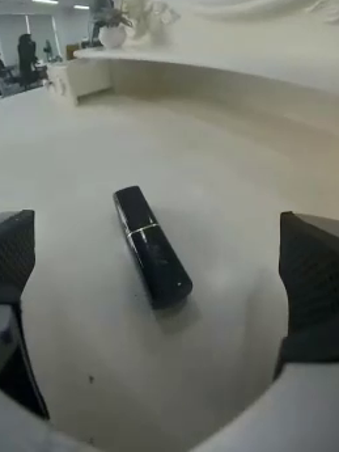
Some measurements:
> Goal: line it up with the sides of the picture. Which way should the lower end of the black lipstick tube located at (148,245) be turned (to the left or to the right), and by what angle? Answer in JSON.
{"turn": "left", "degrees": 25}
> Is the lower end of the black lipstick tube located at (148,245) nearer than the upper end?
Yep.
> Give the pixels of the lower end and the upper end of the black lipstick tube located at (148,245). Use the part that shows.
(177,304) and (123,188)
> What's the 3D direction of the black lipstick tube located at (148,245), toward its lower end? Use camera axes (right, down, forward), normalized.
[0.45, 0.76, -0.47]
